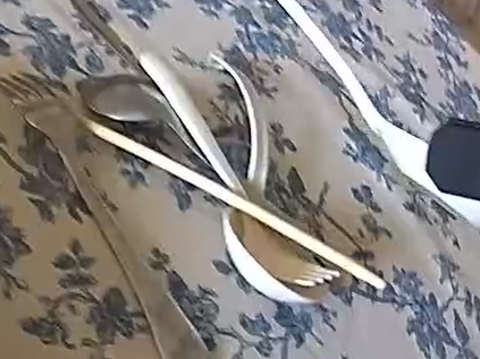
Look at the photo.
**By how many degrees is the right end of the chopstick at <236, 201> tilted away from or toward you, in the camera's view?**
toward by 6°

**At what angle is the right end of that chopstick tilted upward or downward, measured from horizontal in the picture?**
down by 29°

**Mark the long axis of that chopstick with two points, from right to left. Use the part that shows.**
<386, 287> and <80, 120>

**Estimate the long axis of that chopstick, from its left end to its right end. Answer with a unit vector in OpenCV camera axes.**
x=0.89, y=0.45, z=-0.11

